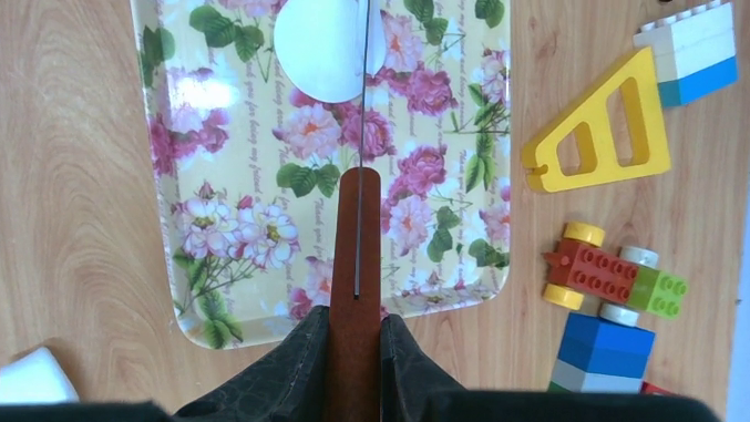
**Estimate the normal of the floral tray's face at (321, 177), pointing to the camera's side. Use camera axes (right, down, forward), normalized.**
[0.39, 0.07, -0.92]

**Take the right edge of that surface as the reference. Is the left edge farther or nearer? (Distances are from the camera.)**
Nearer

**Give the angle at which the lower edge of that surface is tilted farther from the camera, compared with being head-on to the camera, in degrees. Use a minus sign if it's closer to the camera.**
0

